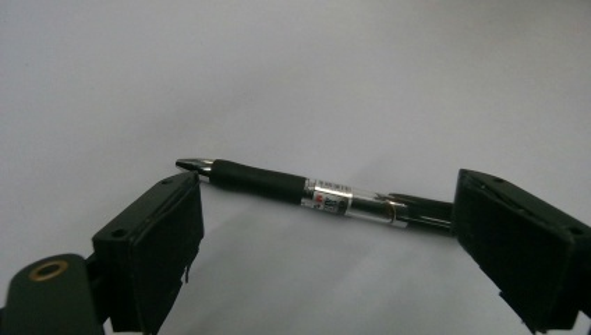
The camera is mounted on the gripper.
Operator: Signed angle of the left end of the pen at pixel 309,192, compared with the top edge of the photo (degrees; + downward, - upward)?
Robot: -12
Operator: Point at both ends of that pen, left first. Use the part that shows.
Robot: 175,165 and 451,221
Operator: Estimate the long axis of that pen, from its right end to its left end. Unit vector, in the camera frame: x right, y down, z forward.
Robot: [-0.98, -0.20, 0.01]
